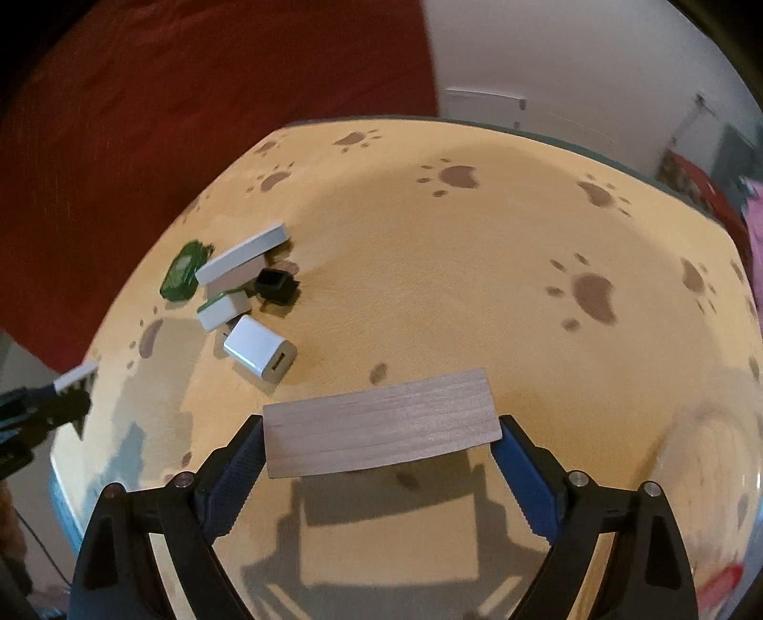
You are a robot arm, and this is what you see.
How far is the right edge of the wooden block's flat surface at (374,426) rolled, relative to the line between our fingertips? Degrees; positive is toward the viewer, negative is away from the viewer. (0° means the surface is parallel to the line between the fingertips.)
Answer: 2
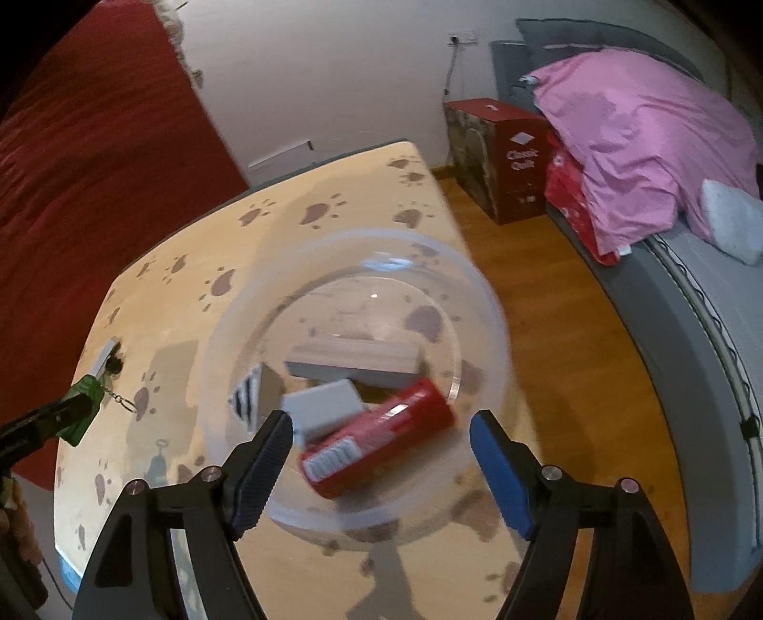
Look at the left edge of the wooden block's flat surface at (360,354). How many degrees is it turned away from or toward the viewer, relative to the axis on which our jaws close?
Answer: away from the viewer by 8°
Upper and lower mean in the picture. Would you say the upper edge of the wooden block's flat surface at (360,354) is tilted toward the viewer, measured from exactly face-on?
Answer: no
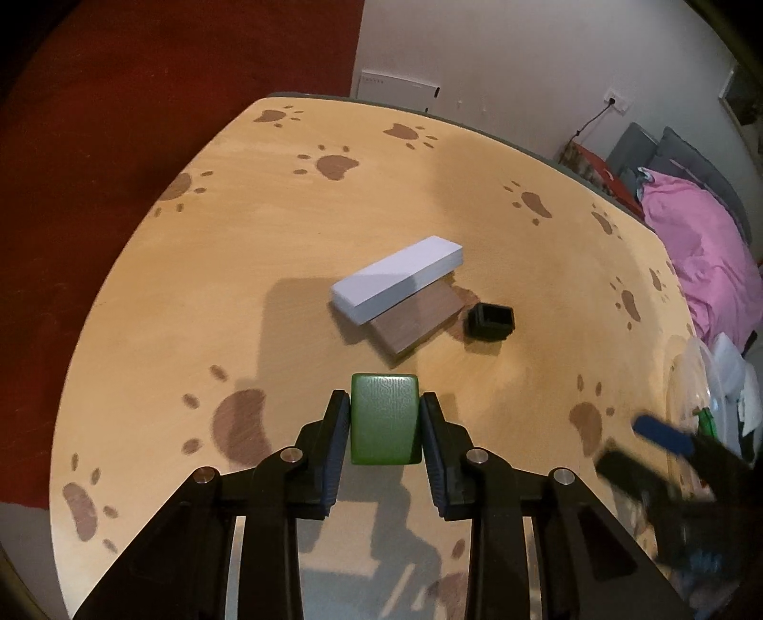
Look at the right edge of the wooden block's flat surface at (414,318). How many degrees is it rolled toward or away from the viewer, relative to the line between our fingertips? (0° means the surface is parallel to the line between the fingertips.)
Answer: away from the viewer by 9°
